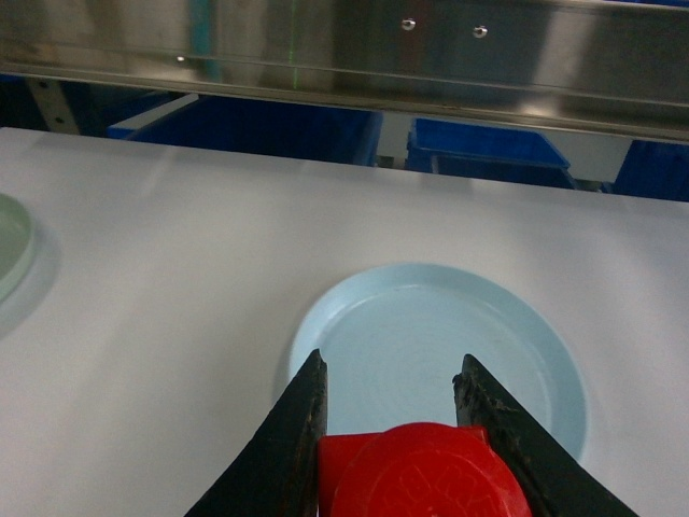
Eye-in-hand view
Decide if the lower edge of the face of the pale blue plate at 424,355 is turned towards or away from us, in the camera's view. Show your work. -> Normal (right, down, forward): x=0.05, y=-0.71, z=-0.70
Result: Towards
